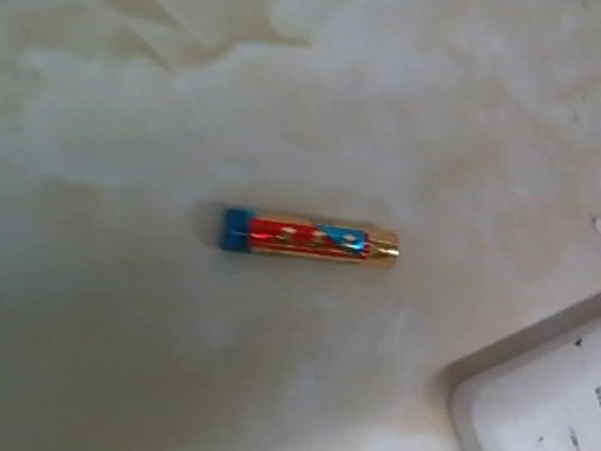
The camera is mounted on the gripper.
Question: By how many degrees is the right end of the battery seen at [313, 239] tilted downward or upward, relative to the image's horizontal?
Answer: Downward by 7°.

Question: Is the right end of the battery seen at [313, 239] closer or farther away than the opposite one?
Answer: Farther away.

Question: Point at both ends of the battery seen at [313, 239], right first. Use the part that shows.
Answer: [398, 248] and [222, 228]

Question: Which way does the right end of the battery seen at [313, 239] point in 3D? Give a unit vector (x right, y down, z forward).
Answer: x=0.97, y=0.11, z=0.24

